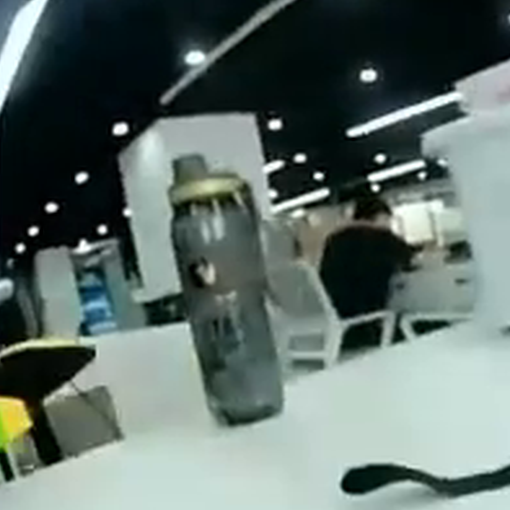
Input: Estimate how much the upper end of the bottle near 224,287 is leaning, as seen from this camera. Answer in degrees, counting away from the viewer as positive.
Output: 4
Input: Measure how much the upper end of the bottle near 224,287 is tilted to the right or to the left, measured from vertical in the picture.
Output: Left by 11 deg
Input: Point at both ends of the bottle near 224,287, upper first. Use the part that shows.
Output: 198,153 and 252,422
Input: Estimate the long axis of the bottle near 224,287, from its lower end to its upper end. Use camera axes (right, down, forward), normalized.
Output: x=-0.20, y=-0.97, z=0.12
